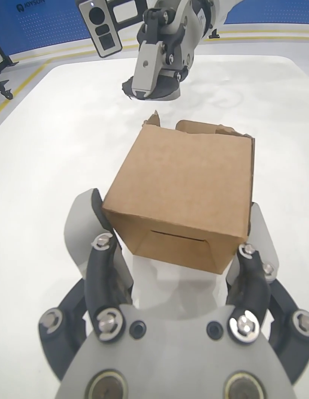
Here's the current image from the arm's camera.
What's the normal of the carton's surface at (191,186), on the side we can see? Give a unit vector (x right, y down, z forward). x=-0.13, y=-0.58, z=-0.80
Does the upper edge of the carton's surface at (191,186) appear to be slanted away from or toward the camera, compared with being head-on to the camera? Away
